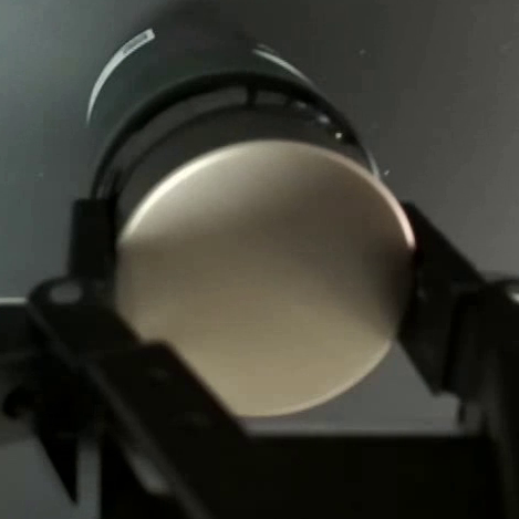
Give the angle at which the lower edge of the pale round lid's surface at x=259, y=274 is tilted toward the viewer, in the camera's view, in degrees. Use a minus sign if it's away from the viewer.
-22
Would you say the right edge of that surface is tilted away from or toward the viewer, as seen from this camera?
away
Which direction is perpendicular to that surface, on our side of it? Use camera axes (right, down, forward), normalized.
(0.18, 0.35, -0.92)
